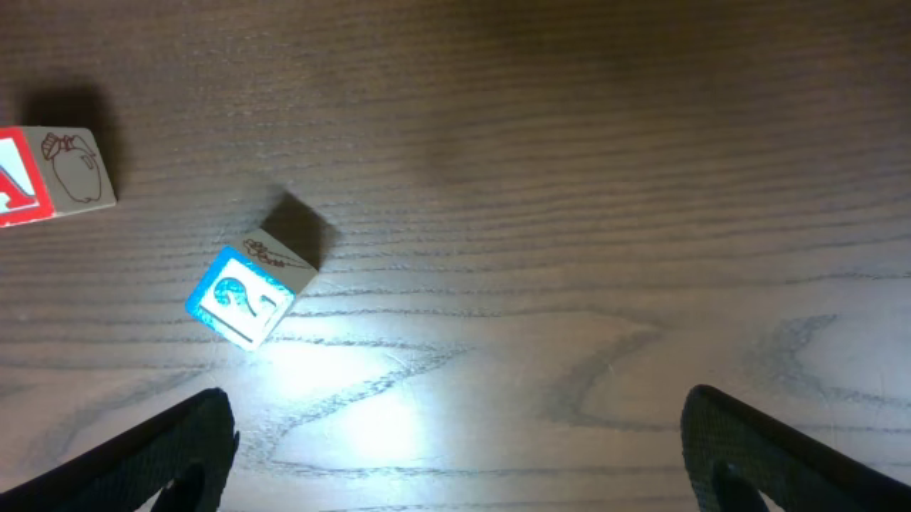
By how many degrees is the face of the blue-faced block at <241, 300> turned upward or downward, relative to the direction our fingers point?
12° upward.

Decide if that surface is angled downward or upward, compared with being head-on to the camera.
Downward.

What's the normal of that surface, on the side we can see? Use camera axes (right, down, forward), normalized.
x=0.00, y=0.22, z=-0.97

